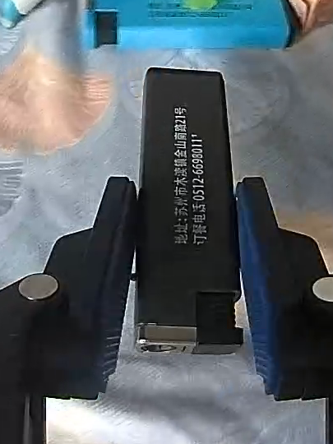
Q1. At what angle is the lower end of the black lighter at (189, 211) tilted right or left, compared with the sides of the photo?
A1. 1 degree left

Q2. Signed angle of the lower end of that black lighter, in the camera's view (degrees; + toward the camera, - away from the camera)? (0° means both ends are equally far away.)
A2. 31

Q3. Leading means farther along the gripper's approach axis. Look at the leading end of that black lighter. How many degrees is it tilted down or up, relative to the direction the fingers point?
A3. 30 degrees up

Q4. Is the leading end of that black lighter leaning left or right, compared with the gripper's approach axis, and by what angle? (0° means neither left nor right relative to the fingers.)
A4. 2 degrees right

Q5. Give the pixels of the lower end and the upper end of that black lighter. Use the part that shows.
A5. (186, 355) and (191, 67)

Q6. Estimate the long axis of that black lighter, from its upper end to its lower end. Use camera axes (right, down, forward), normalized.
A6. x=-0.04, y=0.89, z=-0.45

